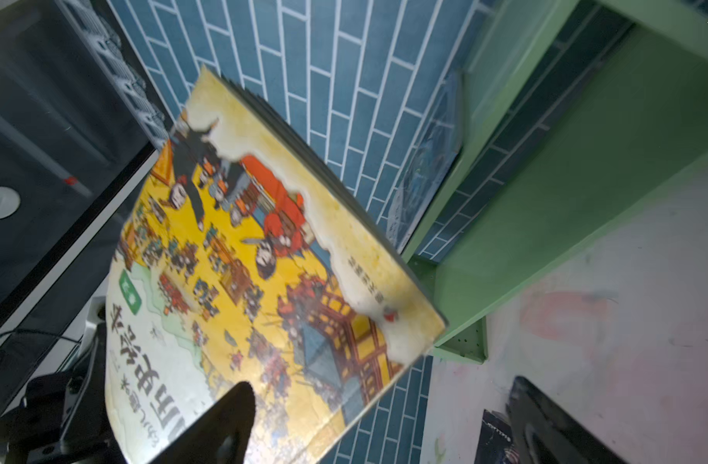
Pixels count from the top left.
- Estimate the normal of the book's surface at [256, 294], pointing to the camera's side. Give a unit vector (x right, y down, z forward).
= (-0.49, -0.02, -0.87)
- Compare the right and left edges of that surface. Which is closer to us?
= Right.
